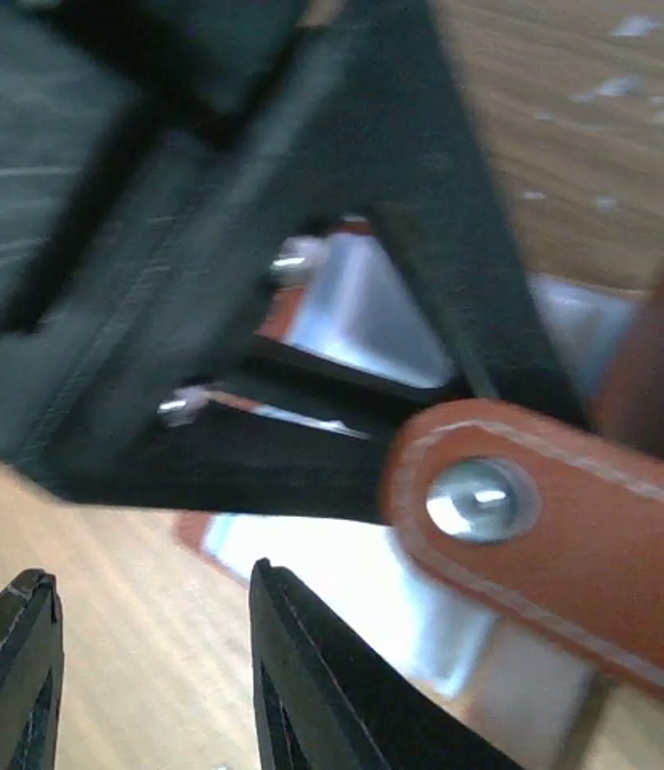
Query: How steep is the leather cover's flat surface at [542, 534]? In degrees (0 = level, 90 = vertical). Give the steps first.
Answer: Normal (right, down, forward): [-0.35, -0.12, -0.93]
Up: [-0.27, -0.17, -0.95]
Result: 6°
